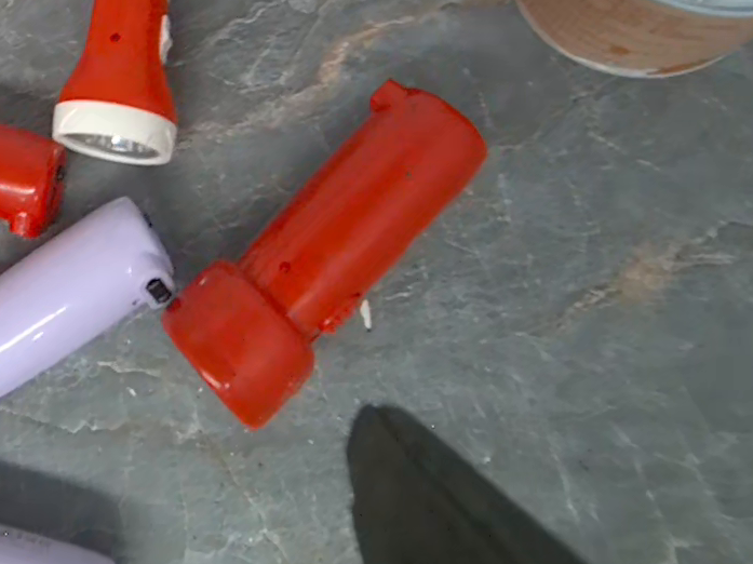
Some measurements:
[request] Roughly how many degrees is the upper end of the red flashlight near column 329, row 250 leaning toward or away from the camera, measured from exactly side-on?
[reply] Away from the camera by 11°.
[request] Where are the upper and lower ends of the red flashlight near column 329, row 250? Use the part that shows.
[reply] column 456, row 109 and column 206, row 384
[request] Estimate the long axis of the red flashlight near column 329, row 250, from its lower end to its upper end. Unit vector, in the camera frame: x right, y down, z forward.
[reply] [0.66, -0.73, 0.19]
